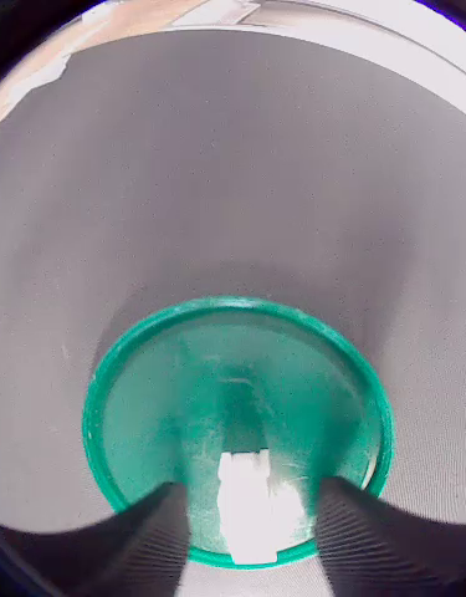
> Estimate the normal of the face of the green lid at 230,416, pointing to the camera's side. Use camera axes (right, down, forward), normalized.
(-0.11, -0.07, -0.99)
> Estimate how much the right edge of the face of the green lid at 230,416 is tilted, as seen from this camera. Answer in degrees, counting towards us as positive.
7
